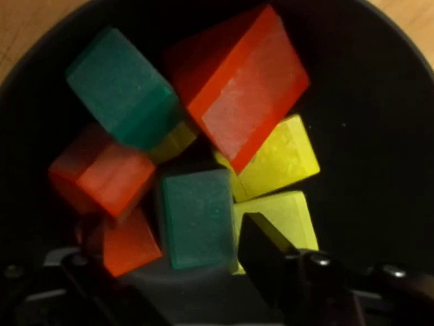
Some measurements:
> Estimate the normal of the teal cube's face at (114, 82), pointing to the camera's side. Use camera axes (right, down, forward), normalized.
(0.10, 0.11, -0.99)
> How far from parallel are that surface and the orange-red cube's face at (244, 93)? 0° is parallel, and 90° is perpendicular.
33 degrees.
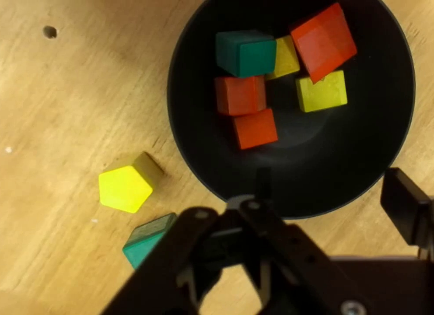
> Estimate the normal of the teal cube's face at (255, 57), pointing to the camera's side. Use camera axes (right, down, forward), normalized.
(0.39, 0.48, -0.79)
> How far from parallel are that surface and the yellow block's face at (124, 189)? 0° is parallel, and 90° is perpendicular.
31 degrees.
